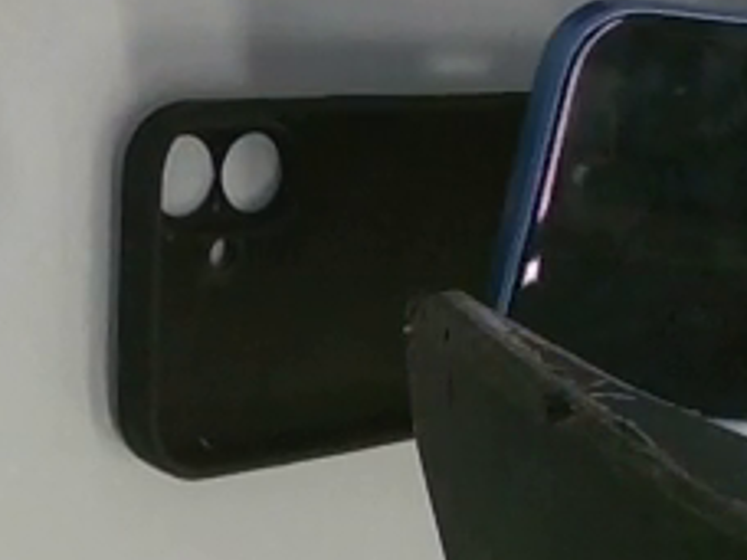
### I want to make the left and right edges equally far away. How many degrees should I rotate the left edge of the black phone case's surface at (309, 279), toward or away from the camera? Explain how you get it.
Normal (right, down, forward): [0.68, 0.15, -0.72]
Result: Turn it away from the camera by 41°

